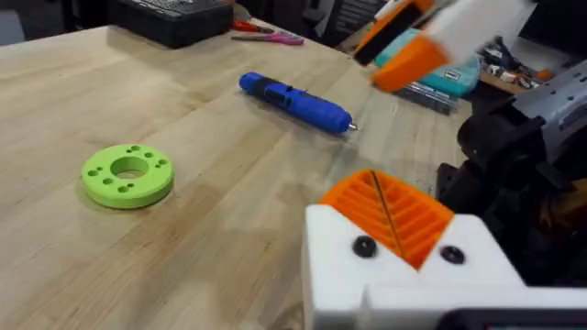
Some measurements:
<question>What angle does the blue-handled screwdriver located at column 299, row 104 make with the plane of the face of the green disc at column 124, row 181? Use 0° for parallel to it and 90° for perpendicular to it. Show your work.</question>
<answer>Ends: right column 356, row 130; left column 240, row 77
Axis, left to right (right, down, forward): [0.86, 0.44, -0.25]
Other normal: [0.24, -0.77, -0.60]
Result: 1°</answer>
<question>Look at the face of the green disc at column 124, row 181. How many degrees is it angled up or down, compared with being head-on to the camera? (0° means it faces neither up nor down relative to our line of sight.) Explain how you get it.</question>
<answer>Normal (right, down, forward): [0.24, -0.77, -0.60]
Result: 47° up</answer>
